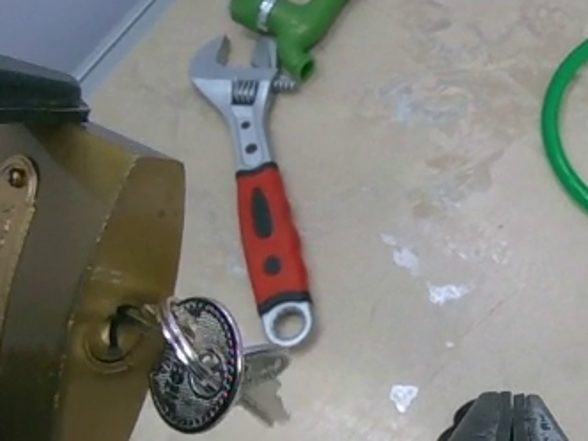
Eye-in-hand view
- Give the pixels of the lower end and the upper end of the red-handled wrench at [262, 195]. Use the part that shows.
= [292, 346] and [230, 35]
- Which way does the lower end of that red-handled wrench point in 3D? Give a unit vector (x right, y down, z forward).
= x=0.17, y=0.82, z=-0.54
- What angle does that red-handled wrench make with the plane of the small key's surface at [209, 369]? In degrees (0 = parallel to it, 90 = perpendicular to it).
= 10 deg
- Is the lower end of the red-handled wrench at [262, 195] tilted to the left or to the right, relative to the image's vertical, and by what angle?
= right by 11 deg
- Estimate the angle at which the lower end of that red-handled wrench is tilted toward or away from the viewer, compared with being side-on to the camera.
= toward by 36 deg
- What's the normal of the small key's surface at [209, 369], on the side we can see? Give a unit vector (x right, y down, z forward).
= x=-0.66, y=-0.15, z=-0.73
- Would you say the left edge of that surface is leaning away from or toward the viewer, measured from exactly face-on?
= away
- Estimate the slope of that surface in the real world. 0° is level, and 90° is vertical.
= 28 deg
